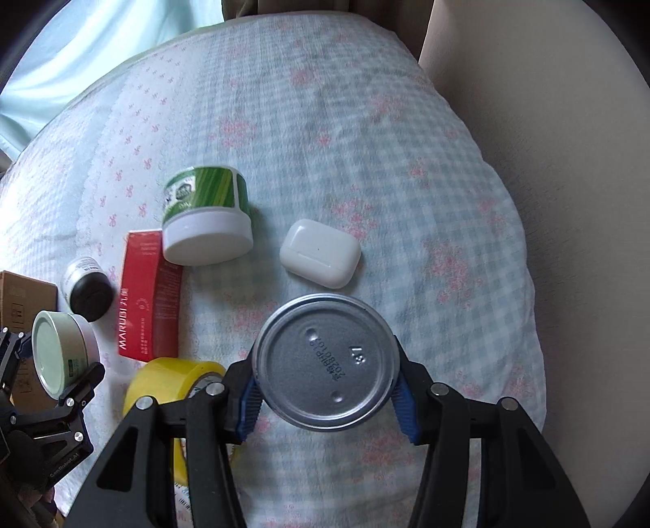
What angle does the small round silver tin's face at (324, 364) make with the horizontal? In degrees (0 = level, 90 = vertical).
5°.
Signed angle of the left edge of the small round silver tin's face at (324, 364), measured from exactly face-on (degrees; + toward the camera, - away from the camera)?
-1
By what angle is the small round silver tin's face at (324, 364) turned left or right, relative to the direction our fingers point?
1° left.
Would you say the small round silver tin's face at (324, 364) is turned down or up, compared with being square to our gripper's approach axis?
Up.
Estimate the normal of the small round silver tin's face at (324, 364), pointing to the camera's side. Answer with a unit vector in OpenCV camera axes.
[-0.01, -0.15, -0.99]
